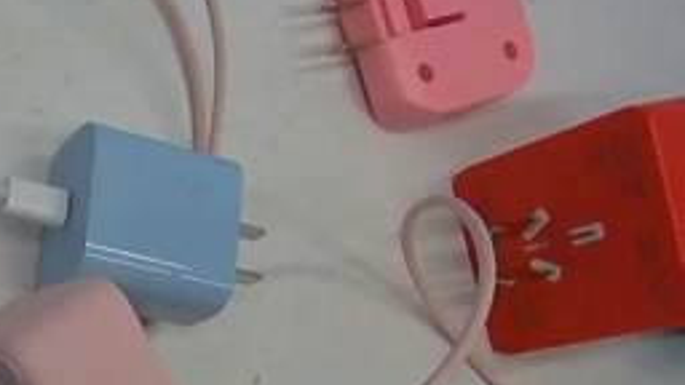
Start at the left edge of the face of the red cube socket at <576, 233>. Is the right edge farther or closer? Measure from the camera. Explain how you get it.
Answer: Normal (right, down, forward): [-0.70, 0.14, -0.70]
Result: closer
